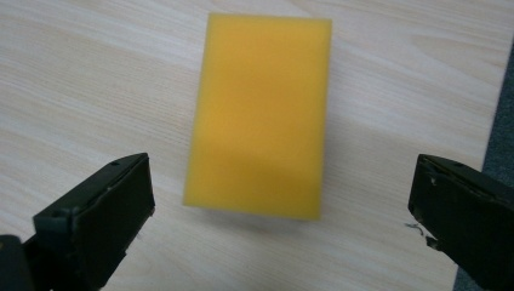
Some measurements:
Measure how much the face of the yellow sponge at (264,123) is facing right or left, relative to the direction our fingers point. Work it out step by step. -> Normal (right, down, forward): [-0.06, -0.15, -0.99]
Fingers: [-0.01, -0.30, 0.96]
Result: 4° left
